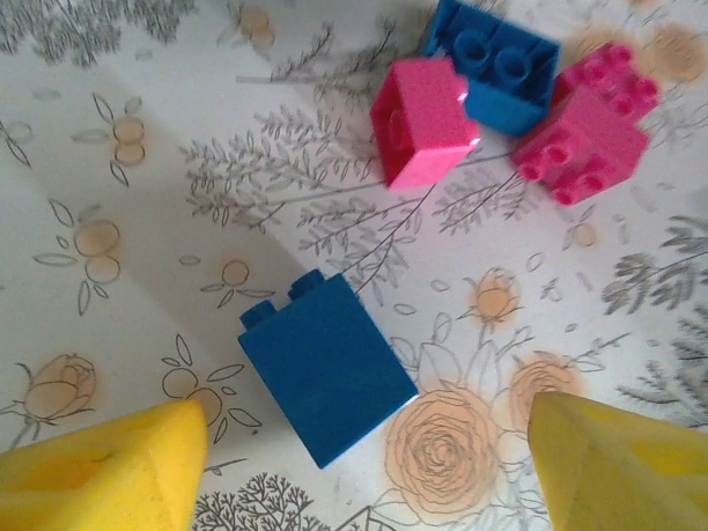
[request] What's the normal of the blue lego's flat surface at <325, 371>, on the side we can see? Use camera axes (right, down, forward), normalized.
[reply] (0.17, -0.19, -0.97)
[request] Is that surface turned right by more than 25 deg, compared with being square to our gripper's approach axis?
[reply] No
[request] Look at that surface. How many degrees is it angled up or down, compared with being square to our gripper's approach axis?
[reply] 39 deg up
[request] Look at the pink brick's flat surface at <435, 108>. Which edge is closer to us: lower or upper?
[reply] Lower
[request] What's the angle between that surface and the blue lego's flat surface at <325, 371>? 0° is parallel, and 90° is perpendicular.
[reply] 1 deg
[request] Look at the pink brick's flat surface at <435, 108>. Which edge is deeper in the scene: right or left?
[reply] Right
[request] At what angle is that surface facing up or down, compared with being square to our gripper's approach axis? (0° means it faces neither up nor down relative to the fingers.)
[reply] 38 deg up
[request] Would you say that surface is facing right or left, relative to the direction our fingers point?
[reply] Right
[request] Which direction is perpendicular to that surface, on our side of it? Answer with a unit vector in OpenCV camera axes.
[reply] (0.18, -0.18, -0.97)
